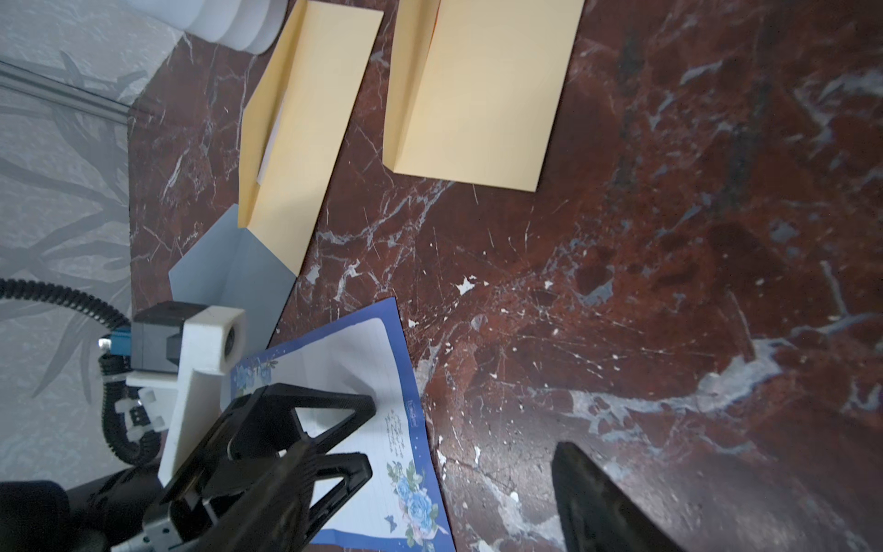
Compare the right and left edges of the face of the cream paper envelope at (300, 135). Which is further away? Left.
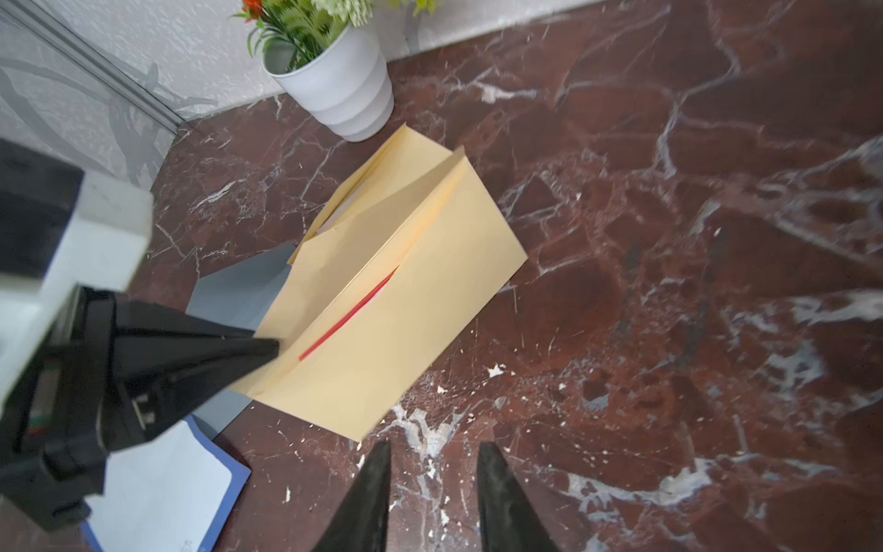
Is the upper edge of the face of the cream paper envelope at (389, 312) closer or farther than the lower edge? Closer.
